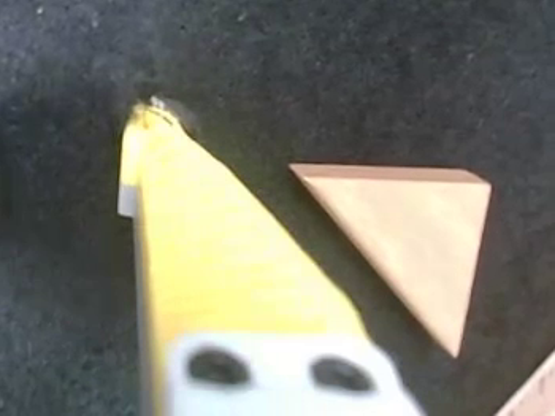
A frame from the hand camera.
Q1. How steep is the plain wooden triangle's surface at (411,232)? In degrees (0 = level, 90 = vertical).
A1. 3°

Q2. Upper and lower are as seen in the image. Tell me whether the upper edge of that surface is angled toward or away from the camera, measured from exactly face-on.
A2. toward

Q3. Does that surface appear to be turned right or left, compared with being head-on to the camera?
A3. right

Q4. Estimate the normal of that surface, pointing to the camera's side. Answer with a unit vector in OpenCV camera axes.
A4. x=0.31, y=0.44, z=-0.84

